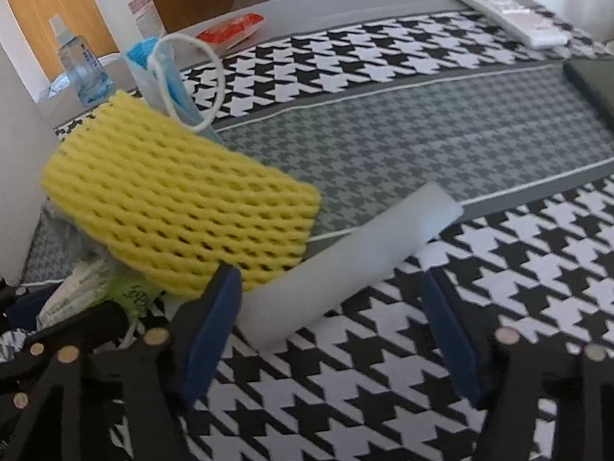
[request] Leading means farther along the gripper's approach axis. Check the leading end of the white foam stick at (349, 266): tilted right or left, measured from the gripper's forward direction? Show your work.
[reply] Ends: right (452, 192); left (242, 332)
Axis, left to right (right, down, forward): (0.84, -0.51, 0.18)
Fingers: (0.07, -0.39, 0.92)
Result: Right.
